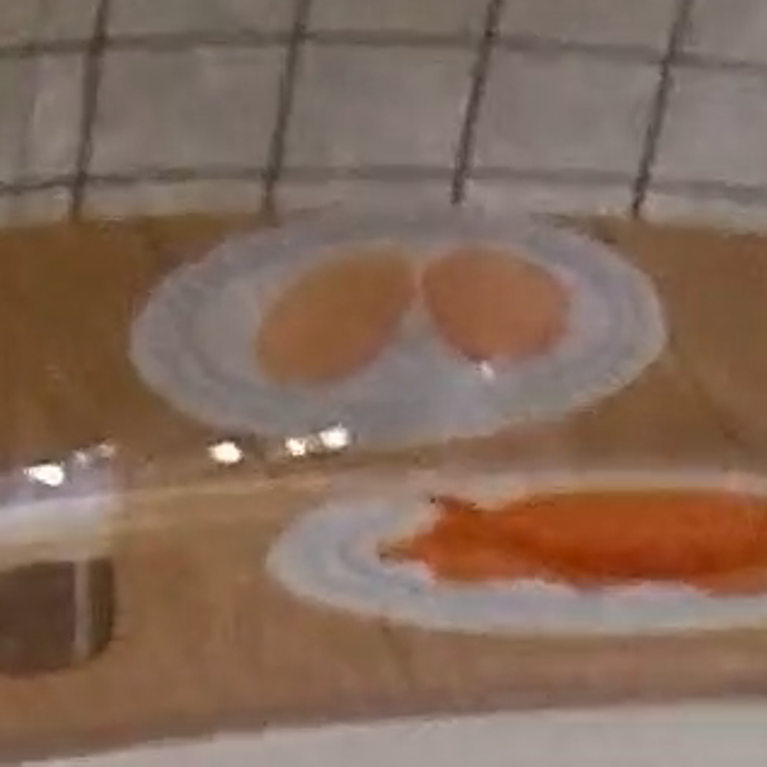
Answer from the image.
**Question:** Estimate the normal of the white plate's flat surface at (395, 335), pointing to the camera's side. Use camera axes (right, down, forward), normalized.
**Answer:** [0.20, 0.19, -0.96]

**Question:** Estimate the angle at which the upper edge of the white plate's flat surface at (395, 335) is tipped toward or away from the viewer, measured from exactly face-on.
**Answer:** 10° toward the viewer

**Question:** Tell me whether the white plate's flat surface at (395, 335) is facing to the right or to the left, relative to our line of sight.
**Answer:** to the right

